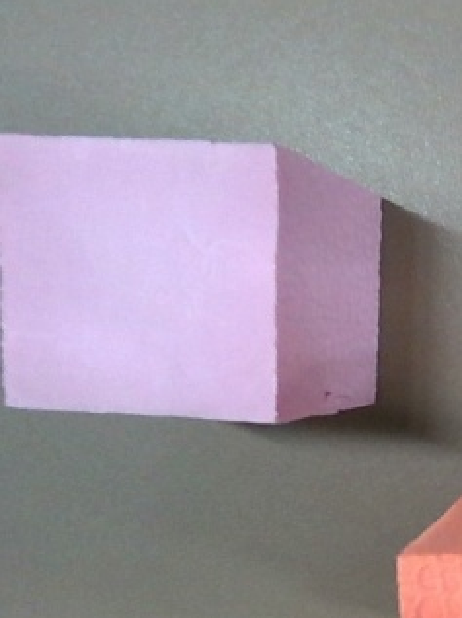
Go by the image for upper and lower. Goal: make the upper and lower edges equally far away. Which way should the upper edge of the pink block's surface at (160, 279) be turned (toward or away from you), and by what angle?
turn it toward me by 3 degrees
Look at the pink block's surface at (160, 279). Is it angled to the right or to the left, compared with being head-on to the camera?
to the left
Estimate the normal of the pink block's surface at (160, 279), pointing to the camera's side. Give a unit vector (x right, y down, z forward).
x=-0.49, y=-0.01, z=-0.87
